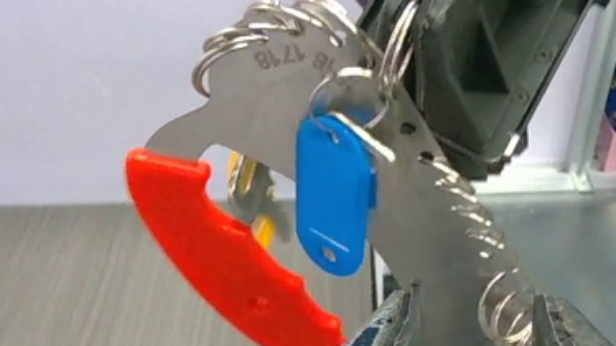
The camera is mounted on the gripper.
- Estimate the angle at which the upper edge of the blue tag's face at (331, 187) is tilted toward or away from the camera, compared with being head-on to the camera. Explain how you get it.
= Normal (right, down, forward): [-0.21, 0.27, -0.94]
Result: 17 deg toward the camera
